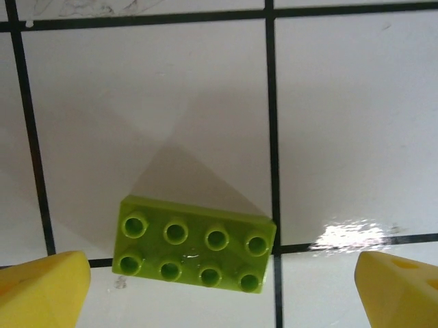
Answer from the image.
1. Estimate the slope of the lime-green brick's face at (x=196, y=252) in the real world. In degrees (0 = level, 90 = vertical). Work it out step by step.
Normal (right, down, forward): x=0.04, y=0.05, z=-1.00
Up: x=0.04, y=0.14, z=-0.99
Result: 5°.
